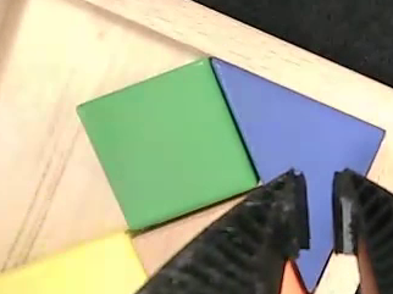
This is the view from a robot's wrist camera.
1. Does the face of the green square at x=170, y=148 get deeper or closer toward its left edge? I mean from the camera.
Deeper.
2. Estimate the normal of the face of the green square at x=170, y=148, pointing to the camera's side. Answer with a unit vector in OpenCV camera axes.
[-0.24, 0.16, -0.96]
